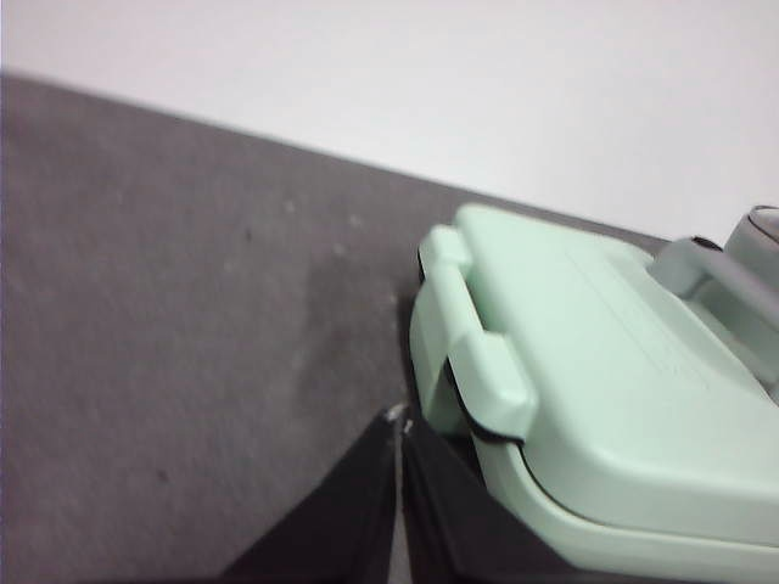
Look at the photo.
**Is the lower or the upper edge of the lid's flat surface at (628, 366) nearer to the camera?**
the lower edge

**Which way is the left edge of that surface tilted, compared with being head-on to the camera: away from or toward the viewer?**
toward the viewer

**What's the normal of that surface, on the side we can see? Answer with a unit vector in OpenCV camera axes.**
x=0.25, y=-0.84, z=-0.49

